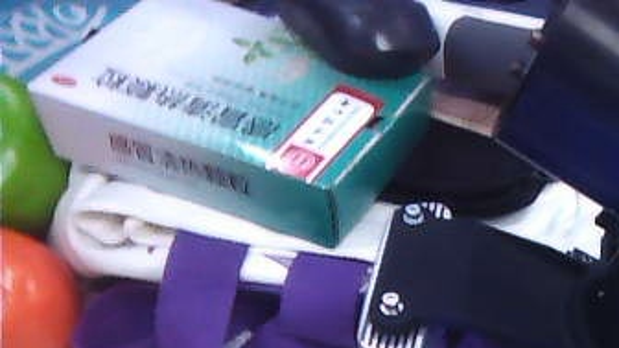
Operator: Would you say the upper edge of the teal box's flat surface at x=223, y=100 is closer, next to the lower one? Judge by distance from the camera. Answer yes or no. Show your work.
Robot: Normal (right, down, forward): [-0.09, -0.77, -0.63]
Result: No.
